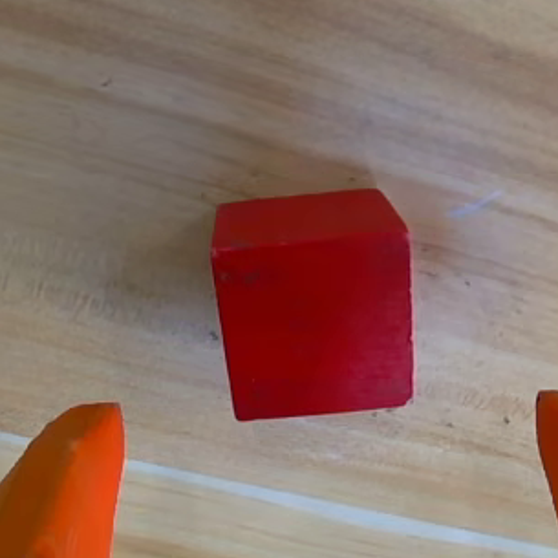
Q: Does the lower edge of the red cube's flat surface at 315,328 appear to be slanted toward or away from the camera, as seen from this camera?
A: Away from the camera.
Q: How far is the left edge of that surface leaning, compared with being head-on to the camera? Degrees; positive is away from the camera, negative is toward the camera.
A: -5
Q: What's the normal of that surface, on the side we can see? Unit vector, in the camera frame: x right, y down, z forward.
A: [0.03, 0.31, -0.95]
